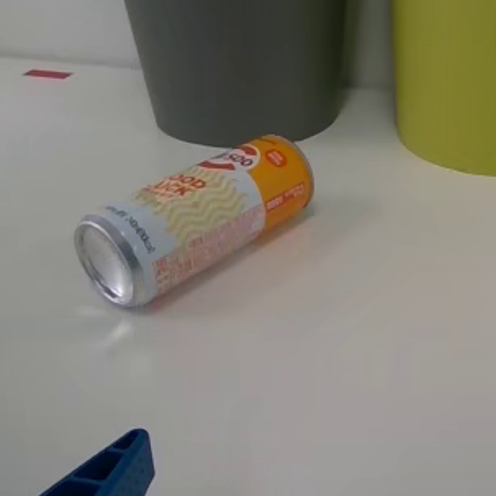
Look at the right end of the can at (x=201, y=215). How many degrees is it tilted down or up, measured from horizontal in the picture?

Up by 29 degrees.

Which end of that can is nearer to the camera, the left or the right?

The left end.

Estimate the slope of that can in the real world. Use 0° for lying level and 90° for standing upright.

1 degree.

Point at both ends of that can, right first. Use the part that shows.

(x=306, y=158) and (x=89, y=276)

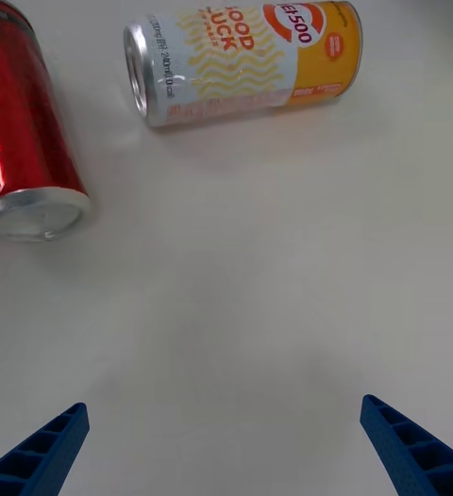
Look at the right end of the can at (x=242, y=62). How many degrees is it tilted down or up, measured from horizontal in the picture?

Up by 7 degrees.

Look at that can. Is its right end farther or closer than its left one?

Farther.

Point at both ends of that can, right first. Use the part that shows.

(x=362, y=48) and (x=129, y=76)

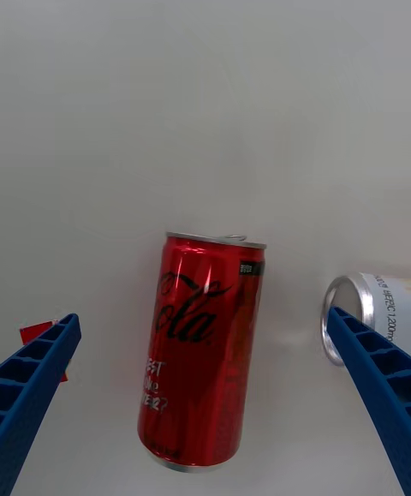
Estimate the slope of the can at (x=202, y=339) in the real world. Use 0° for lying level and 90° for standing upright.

0 degrees.

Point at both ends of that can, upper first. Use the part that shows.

(x=219, y=231) and (x=181, y=470)

